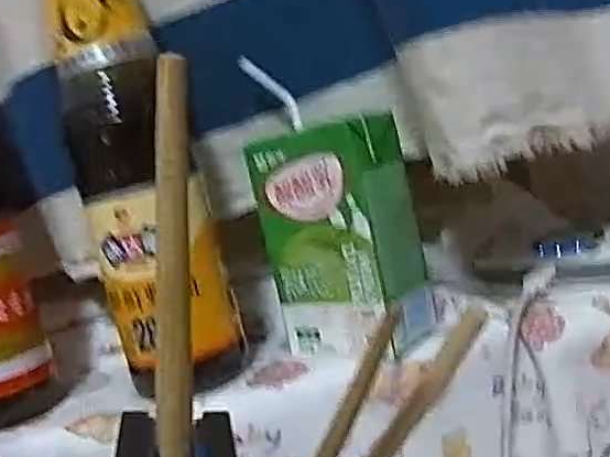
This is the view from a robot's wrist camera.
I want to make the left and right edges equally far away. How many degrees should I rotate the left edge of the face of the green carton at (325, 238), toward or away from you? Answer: turn it 37 degrees toward me
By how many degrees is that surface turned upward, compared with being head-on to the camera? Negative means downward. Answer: -17
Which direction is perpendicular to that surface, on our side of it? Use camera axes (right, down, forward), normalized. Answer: [-0.61, 0.22, -0.76]
